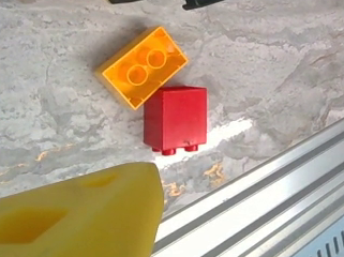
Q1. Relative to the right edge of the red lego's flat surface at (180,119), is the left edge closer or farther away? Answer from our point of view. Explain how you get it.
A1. Normal (right, down, forward): x=0.39, y=0.14, z=-0.91
Result: Closer.

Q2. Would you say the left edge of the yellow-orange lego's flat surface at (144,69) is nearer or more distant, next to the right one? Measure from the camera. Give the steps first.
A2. Normal (right, down, forward): x=0.36, y=0.13, z=-0.92
Result: Nearer.

